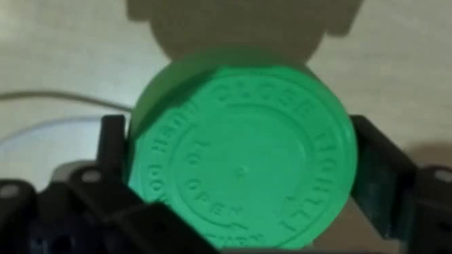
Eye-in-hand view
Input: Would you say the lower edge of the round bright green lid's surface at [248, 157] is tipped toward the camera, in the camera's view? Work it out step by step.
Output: Normal (right, down, forward): (0.13, 0.37, -0.92)
Result: no
